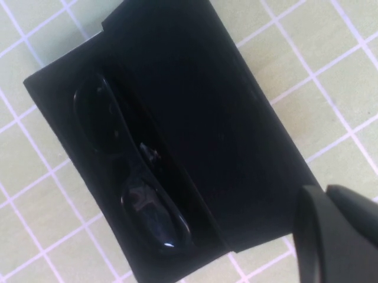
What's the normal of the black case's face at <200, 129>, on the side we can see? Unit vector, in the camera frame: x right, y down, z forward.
x=-0.42, y=0.18, z=-0.89
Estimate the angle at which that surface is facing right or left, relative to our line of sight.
left by 23 degrees
